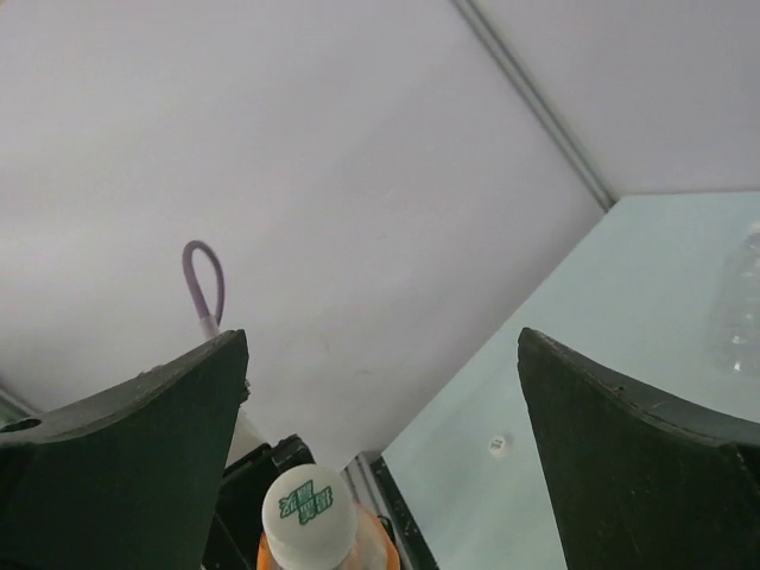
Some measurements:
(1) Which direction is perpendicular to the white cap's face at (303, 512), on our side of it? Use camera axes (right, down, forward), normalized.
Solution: (-0.21, -0.51, -0.83)
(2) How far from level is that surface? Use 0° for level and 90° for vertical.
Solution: 44°
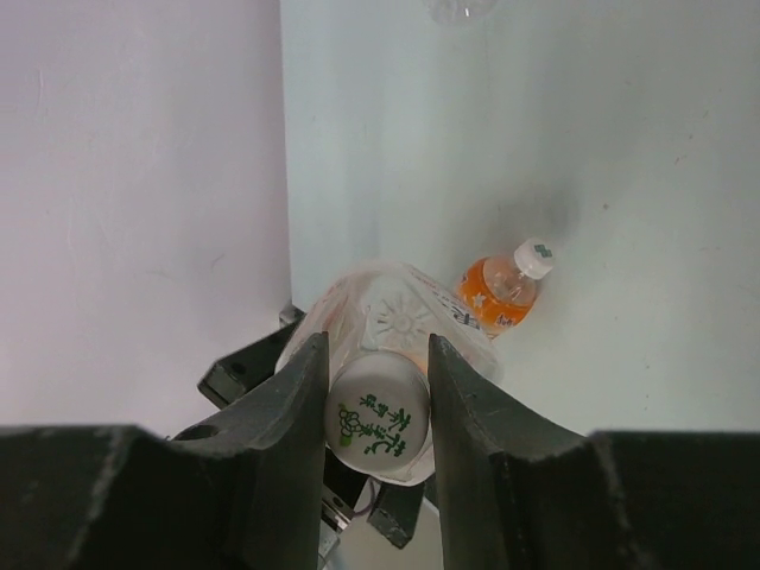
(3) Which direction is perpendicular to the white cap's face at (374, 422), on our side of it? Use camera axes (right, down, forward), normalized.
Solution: (0.01, -0.07, -1.00)
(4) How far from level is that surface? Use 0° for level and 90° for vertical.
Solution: 57°
